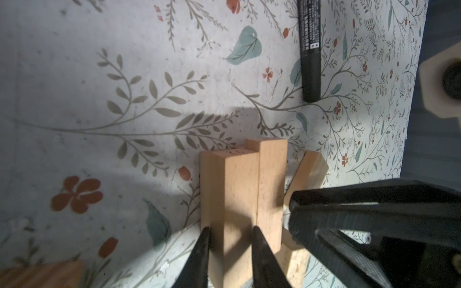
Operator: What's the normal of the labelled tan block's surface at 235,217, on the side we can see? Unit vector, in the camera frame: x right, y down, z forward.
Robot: [0.54, 0.12, -0.84]
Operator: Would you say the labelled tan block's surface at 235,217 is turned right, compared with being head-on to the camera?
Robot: Yes
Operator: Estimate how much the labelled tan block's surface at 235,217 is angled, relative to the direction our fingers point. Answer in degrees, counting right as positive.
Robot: 33
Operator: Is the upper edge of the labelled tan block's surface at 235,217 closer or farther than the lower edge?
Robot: Closer
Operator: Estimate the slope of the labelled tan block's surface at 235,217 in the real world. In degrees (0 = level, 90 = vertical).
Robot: 2 degrees
